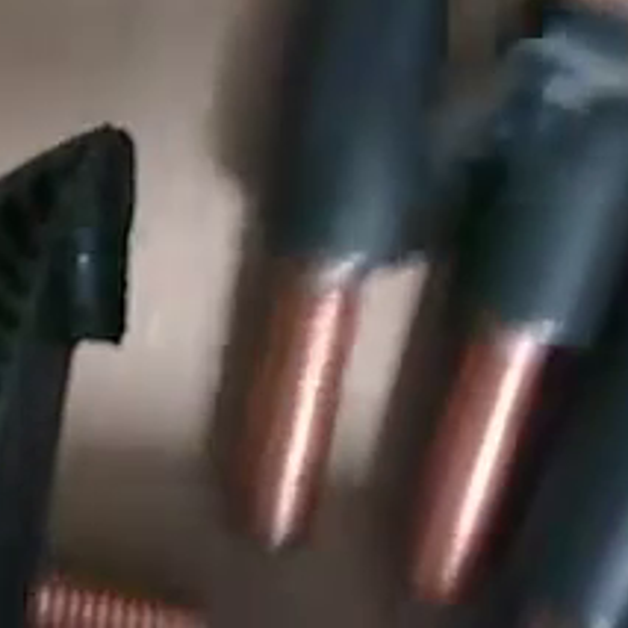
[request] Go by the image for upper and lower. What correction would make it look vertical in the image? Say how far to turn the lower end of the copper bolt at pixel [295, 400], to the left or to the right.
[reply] turn it 11° to the right
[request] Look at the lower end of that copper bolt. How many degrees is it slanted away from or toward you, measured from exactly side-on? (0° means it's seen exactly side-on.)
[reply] 12° away from me
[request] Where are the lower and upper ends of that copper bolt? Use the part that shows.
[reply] [266, 548] and [322, 262]
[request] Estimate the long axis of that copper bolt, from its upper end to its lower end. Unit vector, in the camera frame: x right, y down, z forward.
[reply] x=-0.21, y=0.97, z=0.16
